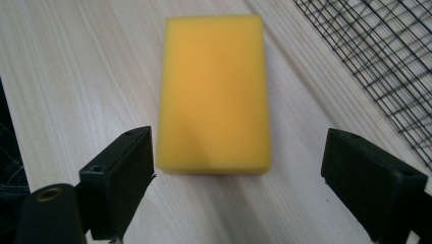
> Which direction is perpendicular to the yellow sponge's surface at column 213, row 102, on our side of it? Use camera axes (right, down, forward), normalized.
x=-0.05, y=-0.26, z=-0.97
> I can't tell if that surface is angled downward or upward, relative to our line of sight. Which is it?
up
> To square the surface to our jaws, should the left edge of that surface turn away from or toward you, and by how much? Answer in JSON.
{"turn": "toward", "degrees": 3}
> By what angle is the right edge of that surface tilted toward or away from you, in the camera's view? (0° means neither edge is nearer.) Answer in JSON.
{"direction": "toward", "degrees": 4}
